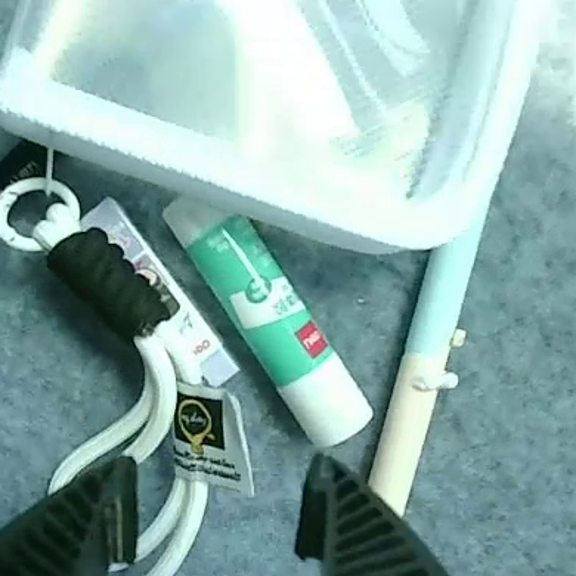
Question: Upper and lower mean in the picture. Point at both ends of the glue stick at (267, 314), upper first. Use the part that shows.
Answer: (189, 191) and (346, 439)

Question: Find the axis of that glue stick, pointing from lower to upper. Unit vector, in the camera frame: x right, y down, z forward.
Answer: [-0.53, -0.84, -0.12]

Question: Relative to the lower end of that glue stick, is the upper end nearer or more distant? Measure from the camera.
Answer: Nearer

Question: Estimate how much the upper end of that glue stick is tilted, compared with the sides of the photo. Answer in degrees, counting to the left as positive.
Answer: 32

